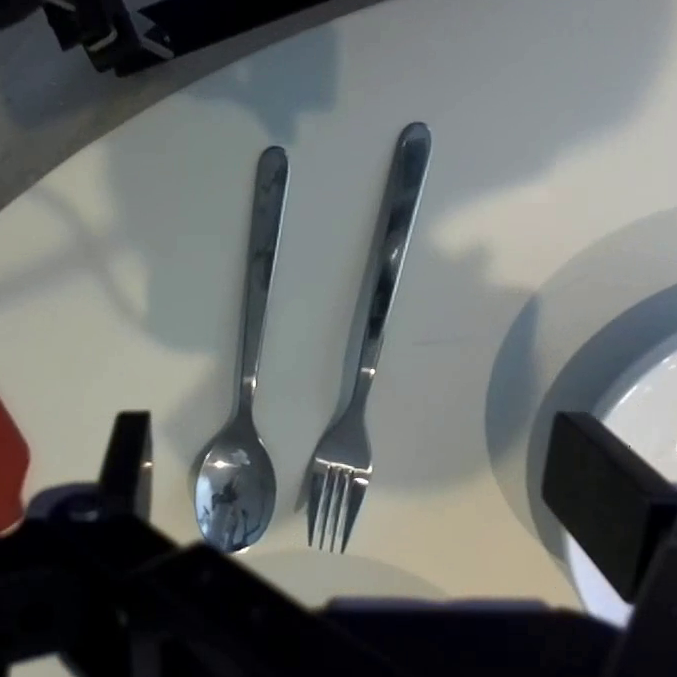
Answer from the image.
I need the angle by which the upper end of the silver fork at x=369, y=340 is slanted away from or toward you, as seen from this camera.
toward by 17 degrees
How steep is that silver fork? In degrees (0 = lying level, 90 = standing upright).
1 degree
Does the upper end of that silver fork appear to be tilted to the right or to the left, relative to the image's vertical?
right
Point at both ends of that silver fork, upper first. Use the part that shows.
x=420, y=123 and x=320, y=549
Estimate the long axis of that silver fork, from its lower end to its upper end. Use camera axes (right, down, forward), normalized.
[0.20, -0.94, -0.27]
